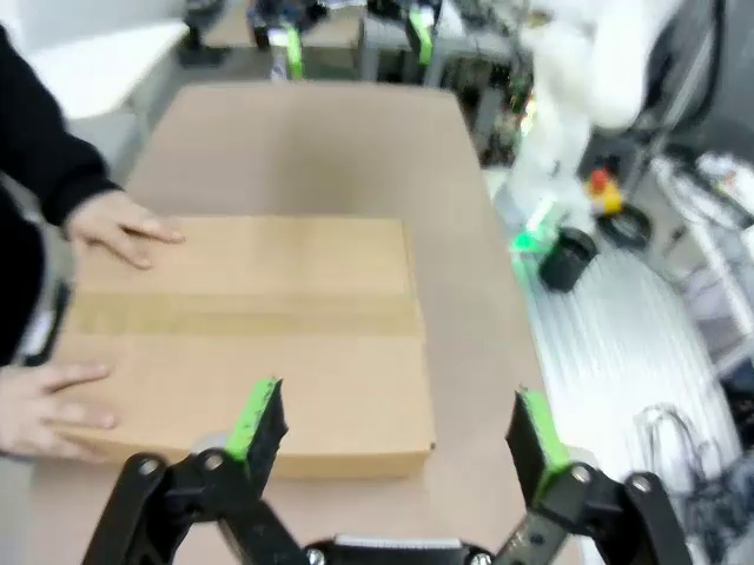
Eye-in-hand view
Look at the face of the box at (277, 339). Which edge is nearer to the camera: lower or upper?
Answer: Lower.
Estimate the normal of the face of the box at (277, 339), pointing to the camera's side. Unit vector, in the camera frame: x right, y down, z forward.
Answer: (0.09, -0.60, -0.80)
